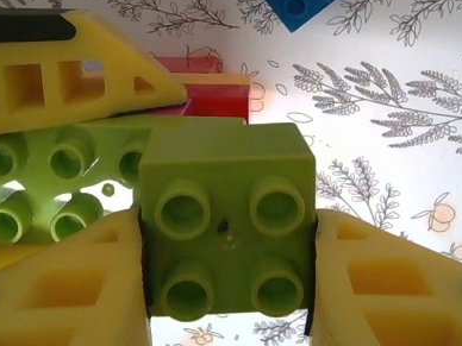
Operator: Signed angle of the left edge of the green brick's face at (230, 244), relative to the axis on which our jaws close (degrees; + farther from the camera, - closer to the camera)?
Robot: 0
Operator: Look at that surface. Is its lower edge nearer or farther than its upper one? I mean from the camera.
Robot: farther
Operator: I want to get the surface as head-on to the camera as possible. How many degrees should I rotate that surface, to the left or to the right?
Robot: turn it to the left by 1 deg
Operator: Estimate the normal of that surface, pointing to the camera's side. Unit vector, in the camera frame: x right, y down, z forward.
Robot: (0.02, 0.34, -0.94)
